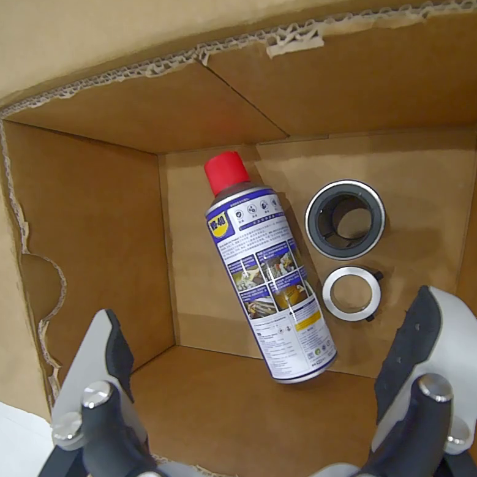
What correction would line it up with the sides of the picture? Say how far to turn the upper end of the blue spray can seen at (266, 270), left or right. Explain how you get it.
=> Ends: upper (223, 153); lower (307, 380)
Result: Turn it 21° right
